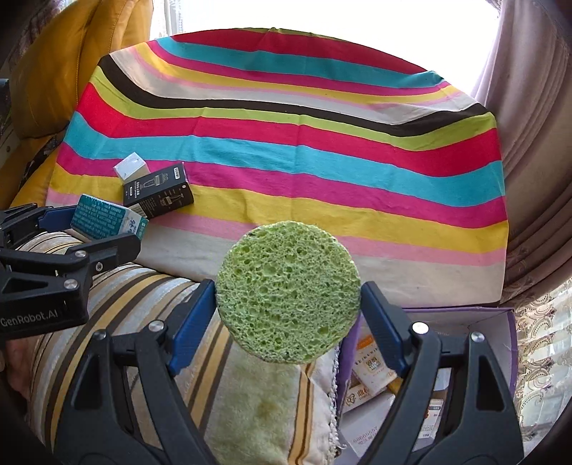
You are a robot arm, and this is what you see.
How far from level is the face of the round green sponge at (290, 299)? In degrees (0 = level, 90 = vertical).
13 degrees
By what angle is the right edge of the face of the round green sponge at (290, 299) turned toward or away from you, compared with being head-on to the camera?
5 degrees away
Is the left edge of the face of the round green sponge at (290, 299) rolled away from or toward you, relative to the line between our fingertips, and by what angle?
4 degrees toward
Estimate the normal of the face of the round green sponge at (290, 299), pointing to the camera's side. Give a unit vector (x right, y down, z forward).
(0.07, -0.32, -0.95)
